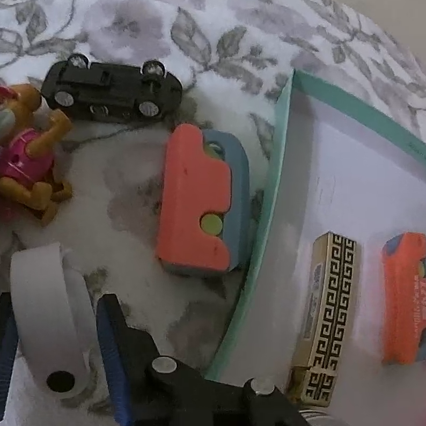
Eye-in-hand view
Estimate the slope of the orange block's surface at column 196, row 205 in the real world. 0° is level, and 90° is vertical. 1°
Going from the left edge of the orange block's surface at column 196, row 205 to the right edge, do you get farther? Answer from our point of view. yes
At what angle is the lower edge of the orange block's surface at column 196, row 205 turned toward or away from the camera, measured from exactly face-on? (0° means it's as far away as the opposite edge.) toward the camera by 22°
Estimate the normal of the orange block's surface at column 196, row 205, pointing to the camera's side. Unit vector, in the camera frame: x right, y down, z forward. x=0.26, y=-0.35, z=-0.90
